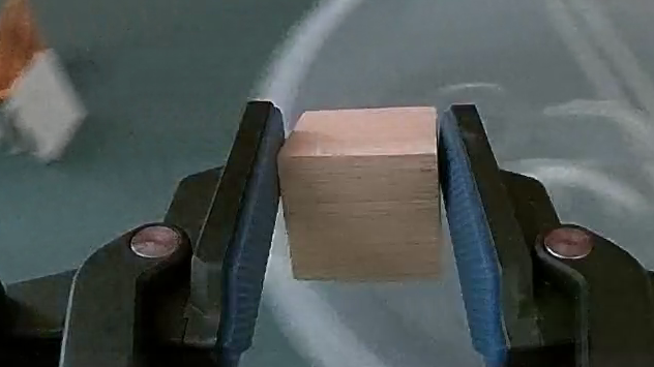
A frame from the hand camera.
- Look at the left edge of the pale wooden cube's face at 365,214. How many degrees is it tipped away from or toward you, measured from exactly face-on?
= 5° away from me
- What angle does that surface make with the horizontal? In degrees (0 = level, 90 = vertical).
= 63°
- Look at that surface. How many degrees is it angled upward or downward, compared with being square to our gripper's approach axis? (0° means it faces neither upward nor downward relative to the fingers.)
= 6° upward
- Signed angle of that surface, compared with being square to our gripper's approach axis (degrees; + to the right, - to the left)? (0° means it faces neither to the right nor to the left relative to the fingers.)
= -5
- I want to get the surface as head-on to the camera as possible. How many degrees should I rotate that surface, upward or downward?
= turn it 32° upward
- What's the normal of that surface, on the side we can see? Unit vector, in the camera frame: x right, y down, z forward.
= (-0.13, 0.48, -0.87)
